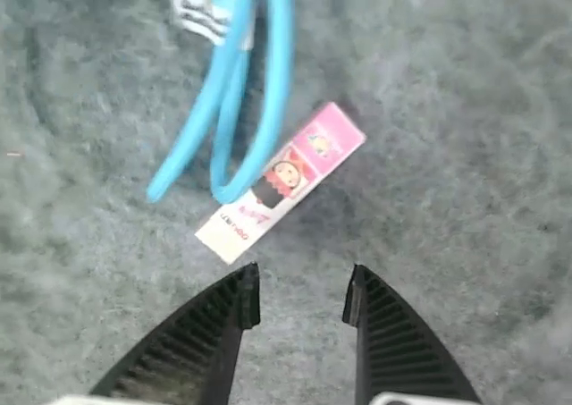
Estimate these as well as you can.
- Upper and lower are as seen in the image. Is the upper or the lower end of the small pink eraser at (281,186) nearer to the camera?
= the upper end
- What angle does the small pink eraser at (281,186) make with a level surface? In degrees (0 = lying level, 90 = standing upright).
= 1°
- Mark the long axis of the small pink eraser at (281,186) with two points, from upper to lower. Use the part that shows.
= (349,118) and (214,254)
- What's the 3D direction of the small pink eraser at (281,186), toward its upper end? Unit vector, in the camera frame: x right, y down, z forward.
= [0.70, -0.69, -0.17]
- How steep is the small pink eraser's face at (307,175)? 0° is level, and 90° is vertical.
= 4°
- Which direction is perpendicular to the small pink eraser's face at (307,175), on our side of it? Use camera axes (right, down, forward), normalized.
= [-0.05, 0.18, -0.98]
